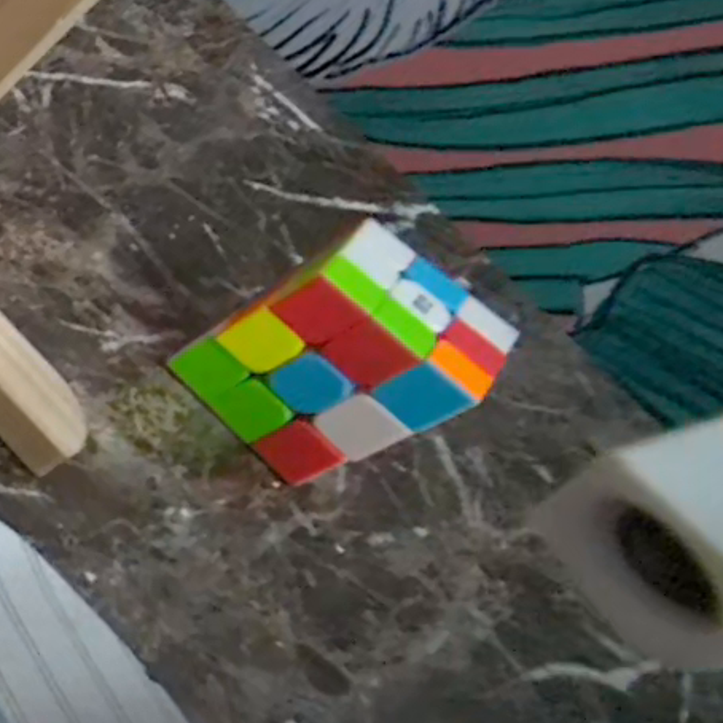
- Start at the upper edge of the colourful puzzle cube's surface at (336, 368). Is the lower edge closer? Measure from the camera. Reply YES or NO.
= NO
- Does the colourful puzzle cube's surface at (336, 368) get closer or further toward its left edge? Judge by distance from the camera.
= Further
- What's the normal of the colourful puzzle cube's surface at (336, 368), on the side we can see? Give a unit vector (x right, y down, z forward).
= x=-0.21, y=0.29, z=-0.93
